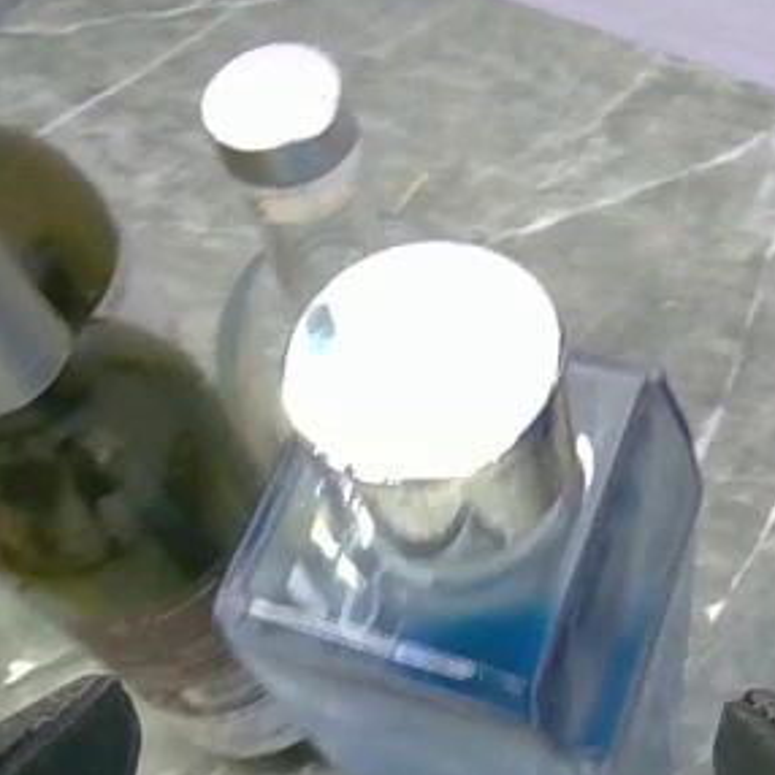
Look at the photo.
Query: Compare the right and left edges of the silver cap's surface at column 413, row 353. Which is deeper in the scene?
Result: left
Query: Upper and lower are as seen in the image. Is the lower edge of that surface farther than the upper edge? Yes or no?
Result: no
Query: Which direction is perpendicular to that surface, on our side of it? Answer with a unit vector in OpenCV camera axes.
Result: (-0.16, -0.54, -0.83)
